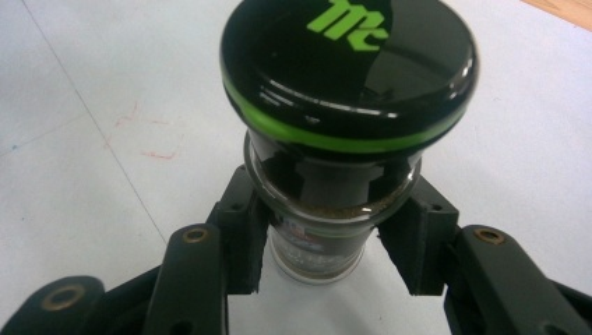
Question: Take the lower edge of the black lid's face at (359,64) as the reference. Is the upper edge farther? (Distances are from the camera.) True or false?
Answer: True

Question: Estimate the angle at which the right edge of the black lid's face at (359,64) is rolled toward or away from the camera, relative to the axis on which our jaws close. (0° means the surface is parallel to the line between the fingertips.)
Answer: 0 degrees

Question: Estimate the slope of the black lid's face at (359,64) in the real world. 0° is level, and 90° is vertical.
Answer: 1 degree

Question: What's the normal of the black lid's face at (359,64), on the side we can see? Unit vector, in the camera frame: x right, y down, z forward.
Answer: x=0.00, y=-0.50, z=-0.86

